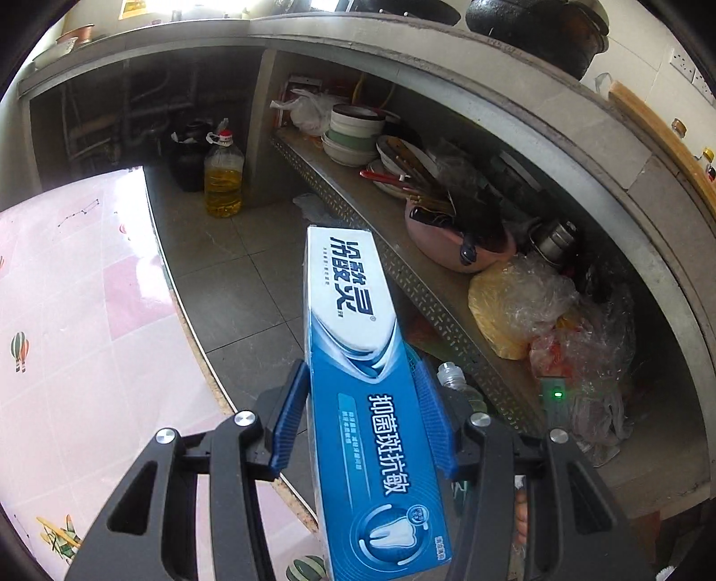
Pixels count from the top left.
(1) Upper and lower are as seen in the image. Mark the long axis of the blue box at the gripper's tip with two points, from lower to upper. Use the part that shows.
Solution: <393, 578> and <337, 222>
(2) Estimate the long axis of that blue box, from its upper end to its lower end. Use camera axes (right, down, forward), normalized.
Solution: [0.14, 0.77, -0.62]
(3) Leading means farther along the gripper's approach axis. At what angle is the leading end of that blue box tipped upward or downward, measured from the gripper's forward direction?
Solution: upward by 38°
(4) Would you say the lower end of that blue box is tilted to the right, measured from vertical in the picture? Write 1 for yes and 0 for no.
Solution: 1
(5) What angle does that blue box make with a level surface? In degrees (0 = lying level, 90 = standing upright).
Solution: 1°
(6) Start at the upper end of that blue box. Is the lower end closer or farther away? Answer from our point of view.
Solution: closer
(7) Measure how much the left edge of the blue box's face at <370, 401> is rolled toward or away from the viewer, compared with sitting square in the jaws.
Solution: toward the viewer by 5°
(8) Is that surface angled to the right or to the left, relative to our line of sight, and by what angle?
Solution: to the right by 9°
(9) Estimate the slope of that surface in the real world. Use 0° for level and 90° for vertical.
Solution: 10°
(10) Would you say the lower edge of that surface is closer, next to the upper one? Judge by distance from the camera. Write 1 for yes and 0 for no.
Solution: 1
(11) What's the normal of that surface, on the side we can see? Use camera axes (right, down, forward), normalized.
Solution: [0.11, -0.63, -0.77]
